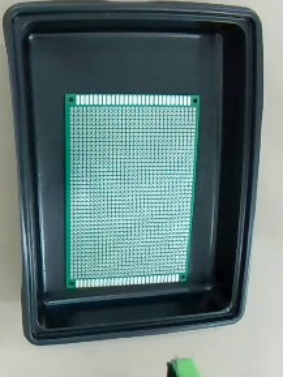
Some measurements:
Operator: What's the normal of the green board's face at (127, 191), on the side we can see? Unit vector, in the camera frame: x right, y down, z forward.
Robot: x=0.25, y=0.26, z=-0.93
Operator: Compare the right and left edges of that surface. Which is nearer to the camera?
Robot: left
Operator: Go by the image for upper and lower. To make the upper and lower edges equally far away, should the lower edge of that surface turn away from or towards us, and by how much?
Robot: turn it 16° towards us
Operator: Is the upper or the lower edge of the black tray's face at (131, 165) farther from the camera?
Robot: lower
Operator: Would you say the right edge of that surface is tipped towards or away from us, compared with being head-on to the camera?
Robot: away
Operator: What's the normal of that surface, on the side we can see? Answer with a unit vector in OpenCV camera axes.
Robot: x=0.26, y=0.26, z=-0.93
